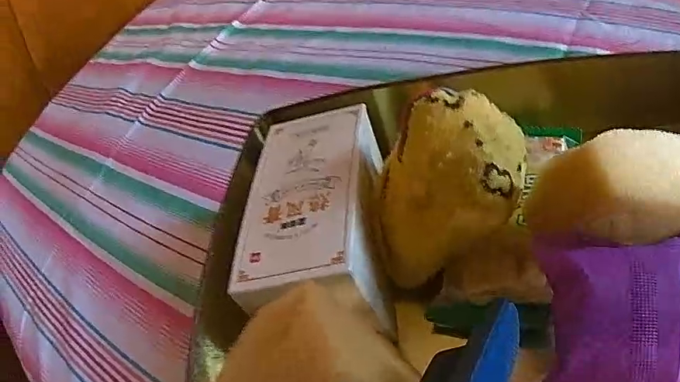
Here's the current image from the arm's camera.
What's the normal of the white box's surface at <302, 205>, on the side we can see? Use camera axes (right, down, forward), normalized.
(-0.34, -0.68, -0.64)
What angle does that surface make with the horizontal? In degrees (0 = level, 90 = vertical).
4 deg
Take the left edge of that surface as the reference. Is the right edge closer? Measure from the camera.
yep
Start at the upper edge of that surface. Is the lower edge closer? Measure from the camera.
yep
